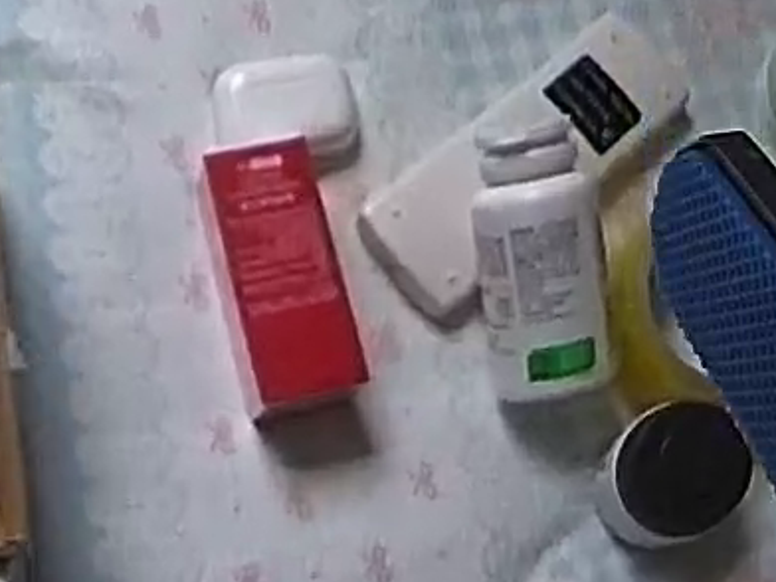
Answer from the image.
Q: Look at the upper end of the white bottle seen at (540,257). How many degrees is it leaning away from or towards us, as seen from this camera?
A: Towards us by 5°.
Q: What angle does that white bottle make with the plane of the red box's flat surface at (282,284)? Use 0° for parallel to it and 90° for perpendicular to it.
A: 18°.
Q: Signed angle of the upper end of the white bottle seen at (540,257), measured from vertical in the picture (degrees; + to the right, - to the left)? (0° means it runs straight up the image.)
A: -6
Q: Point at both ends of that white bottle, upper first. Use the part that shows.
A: (522,115) and (554,399)
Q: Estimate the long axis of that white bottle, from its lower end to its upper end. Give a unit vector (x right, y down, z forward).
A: x=-0.12, y=-0.99, z=-0.09
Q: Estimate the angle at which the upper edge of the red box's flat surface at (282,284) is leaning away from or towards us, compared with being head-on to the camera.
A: Away from us by 15°.
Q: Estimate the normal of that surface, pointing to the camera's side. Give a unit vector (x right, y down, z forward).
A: x=0.18, y=-0.25, z=-0.95
